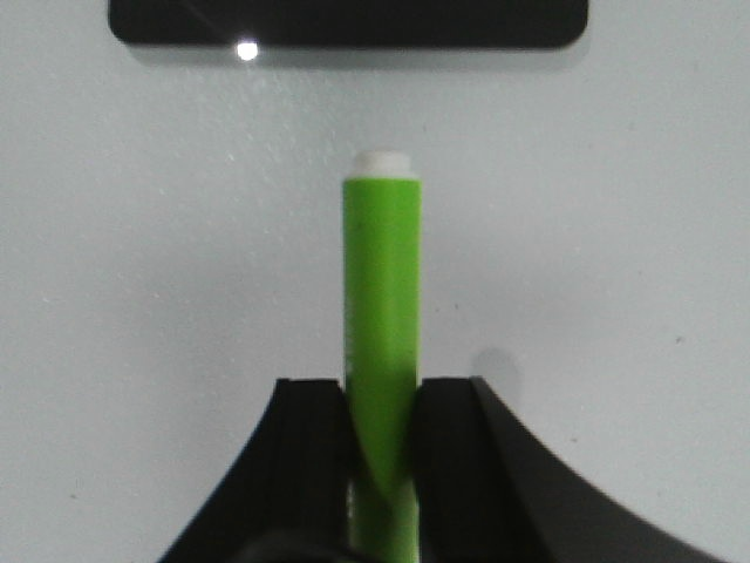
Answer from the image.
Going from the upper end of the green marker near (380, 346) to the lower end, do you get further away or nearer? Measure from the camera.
further away
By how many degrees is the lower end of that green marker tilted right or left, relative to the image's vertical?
right by 2 deg
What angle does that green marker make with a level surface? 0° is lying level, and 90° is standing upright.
12 deg
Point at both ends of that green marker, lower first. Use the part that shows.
(387, 562) and (374, 151)
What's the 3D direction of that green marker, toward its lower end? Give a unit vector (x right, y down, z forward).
(0.03, 0.99, 0.16)
